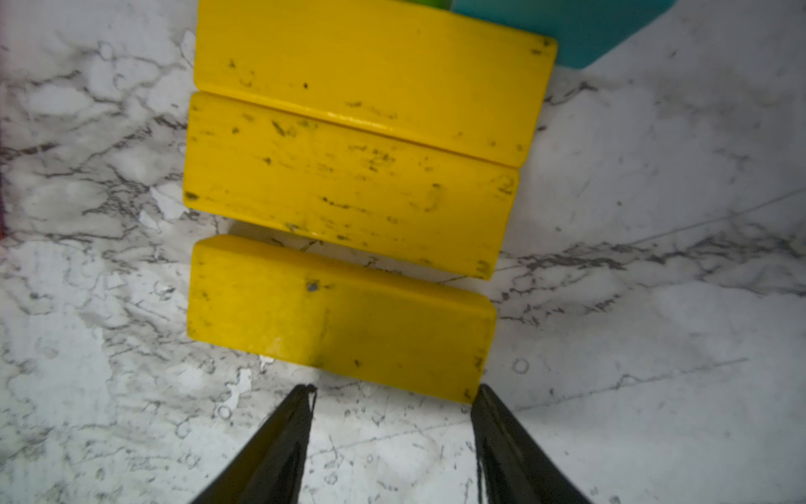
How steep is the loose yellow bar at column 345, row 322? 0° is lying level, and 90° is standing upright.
1 degree
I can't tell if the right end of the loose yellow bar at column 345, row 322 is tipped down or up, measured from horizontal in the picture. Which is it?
down
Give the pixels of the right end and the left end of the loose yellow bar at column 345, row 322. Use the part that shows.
column 491, row 363 and column 181, row 276
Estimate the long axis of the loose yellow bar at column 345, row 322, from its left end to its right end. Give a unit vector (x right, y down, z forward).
[0.97, 0.25, 0.05]
